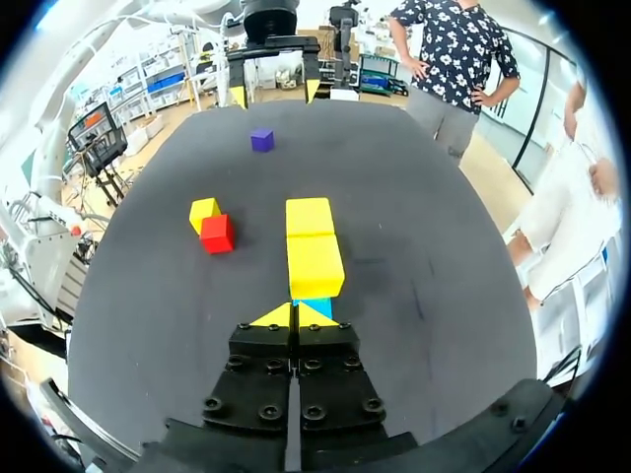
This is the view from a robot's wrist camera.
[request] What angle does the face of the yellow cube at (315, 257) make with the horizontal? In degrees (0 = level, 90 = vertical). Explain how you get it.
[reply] Normal (right, down, forward): (0.04, -0.56, -0.83)
Up: (0.03, -0.58, -0.81)
Result: 2 degrees
